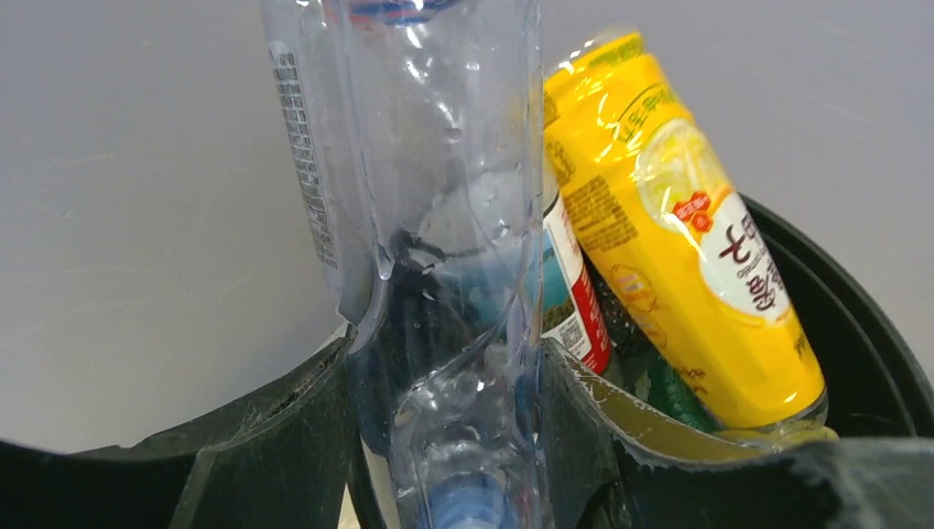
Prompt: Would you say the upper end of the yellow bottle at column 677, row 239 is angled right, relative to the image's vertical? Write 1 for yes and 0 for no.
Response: 0

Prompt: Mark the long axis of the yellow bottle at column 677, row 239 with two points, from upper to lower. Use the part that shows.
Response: column 573, row 52 and column 791, row 449

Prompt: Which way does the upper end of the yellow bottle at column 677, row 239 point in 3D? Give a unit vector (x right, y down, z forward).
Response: [-0.50, -0.87, -0.03]

